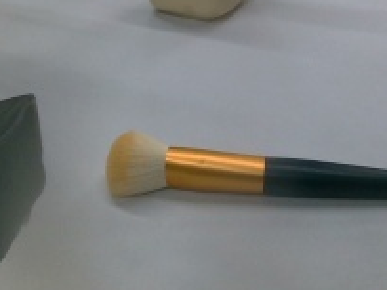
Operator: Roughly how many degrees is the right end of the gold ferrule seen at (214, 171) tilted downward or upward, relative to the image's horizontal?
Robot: Downward by 4 deg.
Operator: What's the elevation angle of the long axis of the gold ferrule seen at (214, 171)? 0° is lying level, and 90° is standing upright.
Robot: 3 deg.
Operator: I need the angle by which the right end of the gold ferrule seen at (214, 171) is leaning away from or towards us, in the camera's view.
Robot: Towards us by 4 deg.
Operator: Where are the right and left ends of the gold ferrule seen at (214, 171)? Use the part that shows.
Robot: (263, 175) and (165, 167)
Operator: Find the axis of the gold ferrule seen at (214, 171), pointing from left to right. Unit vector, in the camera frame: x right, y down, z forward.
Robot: [0.99, 0.07, -0.12]
